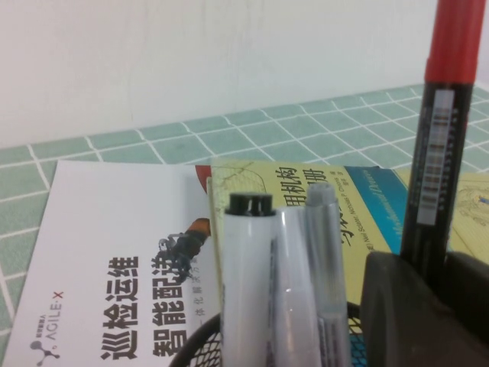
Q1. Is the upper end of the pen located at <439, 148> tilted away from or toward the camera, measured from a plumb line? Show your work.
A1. Ends: upper <462, 0>; lower <418, 285>
Axis, lower to upper (right, down, forward): (0.07, -0.98, -0.19)
Up: (0.13, -0.80, -0.58)
Result: away from the camera

